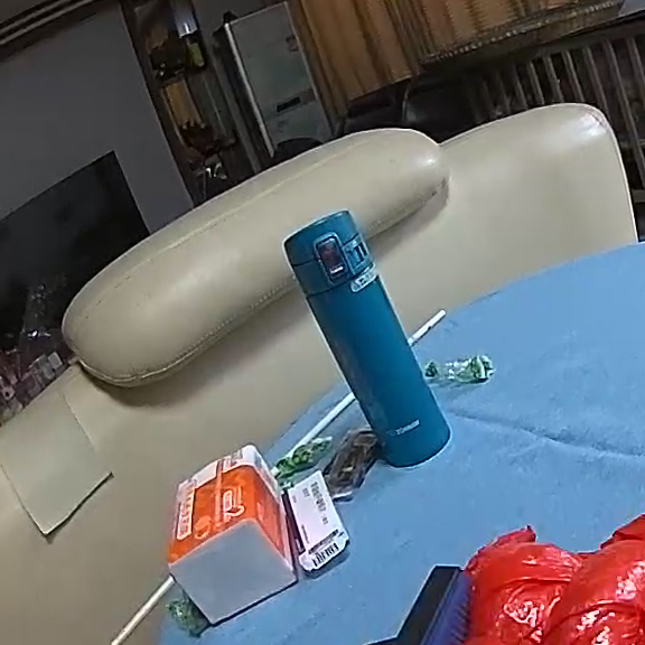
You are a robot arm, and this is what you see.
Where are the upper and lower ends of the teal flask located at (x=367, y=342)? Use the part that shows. (x=314, y=221) and (x=425, y=461)
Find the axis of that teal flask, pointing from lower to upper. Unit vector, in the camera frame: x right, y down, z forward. (-0.43, -0.85, -0.30)
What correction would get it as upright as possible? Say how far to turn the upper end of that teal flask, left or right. 0°
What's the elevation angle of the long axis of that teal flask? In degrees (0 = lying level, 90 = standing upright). 89°
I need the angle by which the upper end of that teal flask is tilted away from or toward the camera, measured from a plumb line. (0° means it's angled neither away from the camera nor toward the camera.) 1° toward
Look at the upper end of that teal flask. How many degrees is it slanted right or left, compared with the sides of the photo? 25° left
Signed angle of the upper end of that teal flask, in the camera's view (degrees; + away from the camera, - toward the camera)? -21
